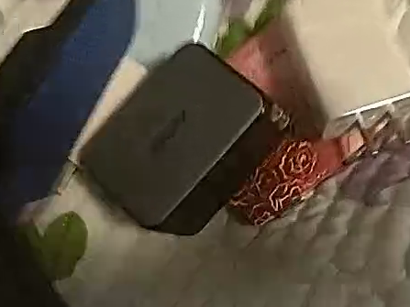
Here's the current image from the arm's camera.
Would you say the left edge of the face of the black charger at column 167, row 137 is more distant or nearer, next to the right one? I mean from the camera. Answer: More distant.
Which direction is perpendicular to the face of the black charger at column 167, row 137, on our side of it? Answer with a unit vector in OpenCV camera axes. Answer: (-0.31, -0.12, -0.94)
